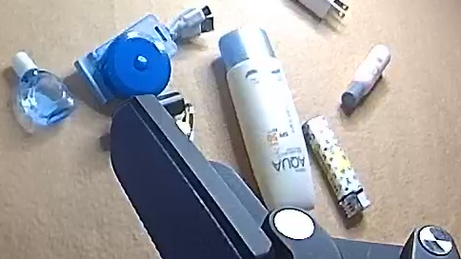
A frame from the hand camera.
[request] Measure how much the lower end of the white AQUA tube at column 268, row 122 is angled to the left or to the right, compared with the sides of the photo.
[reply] 18 degrees to the right
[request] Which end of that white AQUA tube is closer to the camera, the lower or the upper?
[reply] the lower end
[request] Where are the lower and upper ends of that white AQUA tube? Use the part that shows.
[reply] column 295, row 217 and column 234, row 28
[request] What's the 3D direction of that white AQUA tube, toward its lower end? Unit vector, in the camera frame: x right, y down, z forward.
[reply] (0.31, 0.88, -0.37)
